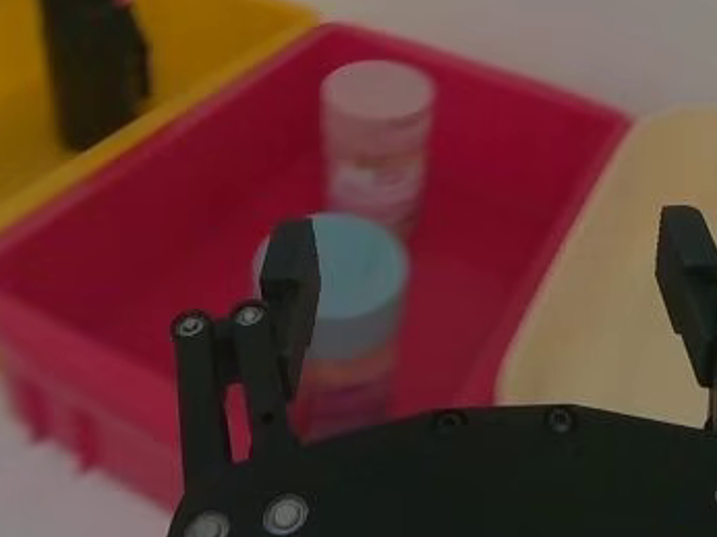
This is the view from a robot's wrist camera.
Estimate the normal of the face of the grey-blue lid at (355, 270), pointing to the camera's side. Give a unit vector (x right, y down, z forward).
(0.05, -0.68, -0.73)
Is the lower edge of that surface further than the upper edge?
No.
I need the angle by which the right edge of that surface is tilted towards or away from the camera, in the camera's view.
Away by 3°.
